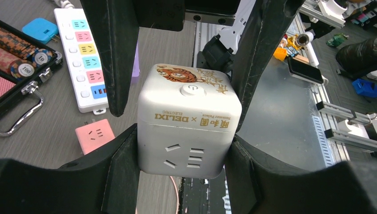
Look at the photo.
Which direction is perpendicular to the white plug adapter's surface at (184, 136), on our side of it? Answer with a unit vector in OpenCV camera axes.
[0.00, 0.47, -0.88]
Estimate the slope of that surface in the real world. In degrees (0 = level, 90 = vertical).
59 degrees.
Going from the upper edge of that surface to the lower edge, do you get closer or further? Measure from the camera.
Further.
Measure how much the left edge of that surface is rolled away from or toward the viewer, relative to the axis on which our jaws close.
0 degrees.
